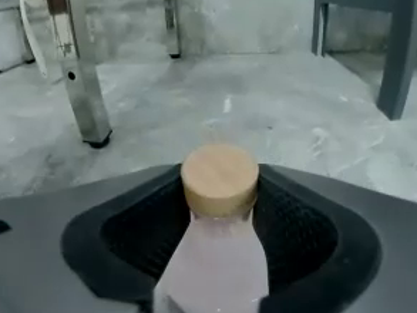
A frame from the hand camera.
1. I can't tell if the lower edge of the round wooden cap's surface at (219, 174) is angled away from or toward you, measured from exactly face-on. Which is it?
toward
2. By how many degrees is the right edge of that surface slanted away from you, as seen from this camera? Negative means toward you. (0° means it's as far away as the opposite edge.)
-1
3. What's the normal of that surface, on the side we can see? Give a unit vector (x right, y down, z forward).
[-0.06, -0.53, -0.85]
